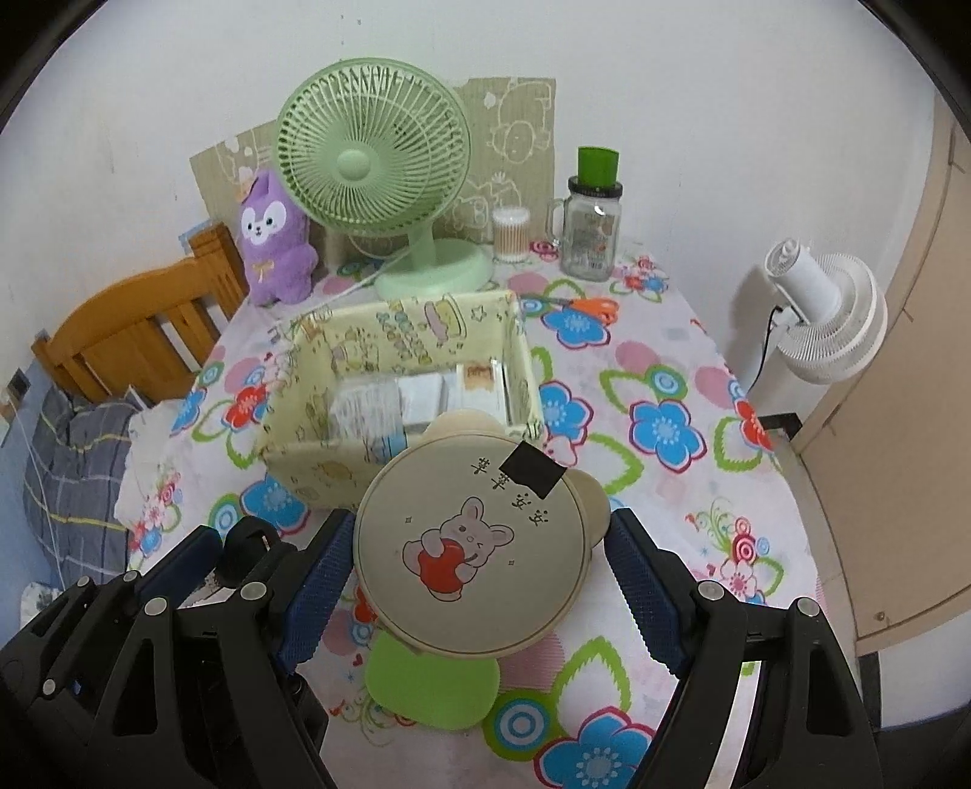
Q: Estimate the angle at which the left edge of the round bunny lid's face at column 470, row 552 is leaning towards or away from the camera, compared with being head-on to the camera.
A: Away from the camera by 3°
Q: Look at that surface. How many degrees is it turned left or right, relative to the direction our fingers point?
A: Left by 2°
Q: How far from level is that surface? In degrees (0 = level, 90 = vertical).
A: 11°
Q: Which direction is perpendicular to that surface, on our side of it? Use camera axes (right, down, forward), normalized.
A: x=-0.02, y=-0.51, z=-0.86
